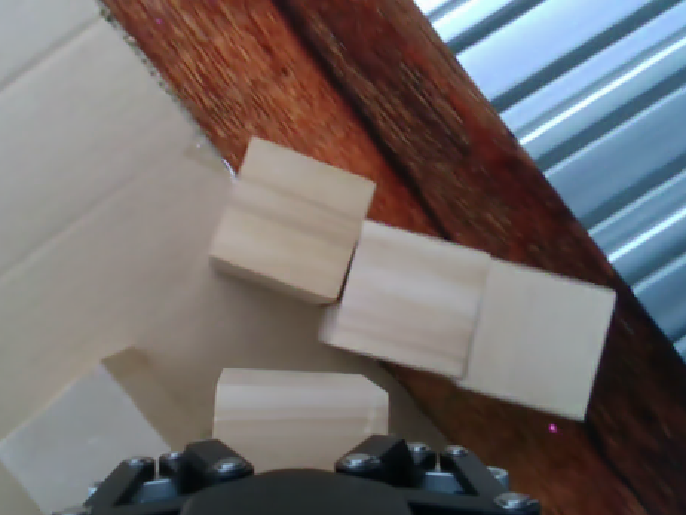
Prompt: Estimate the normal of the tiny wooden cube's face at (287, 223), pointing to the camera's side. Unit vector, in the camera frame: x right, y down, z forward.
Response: [0.15, -0.09, -0.98]

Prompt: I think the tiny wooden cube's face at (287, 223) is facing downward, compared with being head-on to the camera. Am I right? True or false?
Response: False

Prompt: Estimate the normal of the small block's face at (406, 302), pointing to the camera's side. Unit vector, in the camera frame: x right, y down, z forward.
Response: [0.13, -0.08, -0.99]

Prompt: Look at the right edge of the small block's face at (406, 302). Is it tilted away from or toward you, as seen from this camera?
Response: Away from me

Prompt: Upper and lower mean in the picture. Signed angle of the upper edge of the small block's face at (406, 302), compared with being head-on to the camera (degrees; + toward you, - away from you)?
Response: -1

